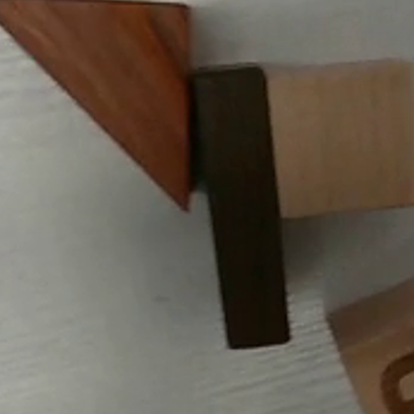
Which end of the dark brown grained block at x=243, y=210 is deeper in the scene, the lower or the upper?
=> Lower.
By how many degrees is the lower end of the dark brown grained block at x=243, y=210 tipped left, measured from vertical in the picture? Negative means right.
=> -7
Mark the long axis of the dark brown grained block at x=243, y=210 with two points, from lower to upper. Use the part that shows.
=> x=260, y=346 and x=226, y=67
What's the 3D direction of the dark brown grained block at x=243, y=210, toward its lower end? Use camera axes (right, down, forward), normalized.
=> x=0.13, y=0.98, z=0.15
